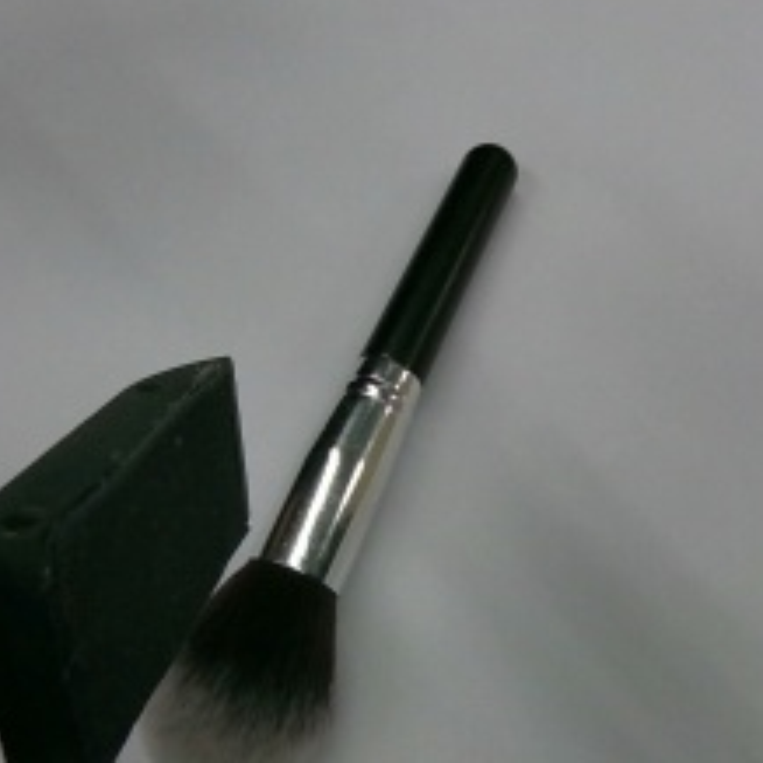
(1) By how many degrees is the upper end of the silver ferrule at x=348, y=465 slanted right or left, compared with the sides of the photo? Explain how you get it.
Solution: Ends: upper x=395, y=362; lower x=298, y=575
Result: 24° right.
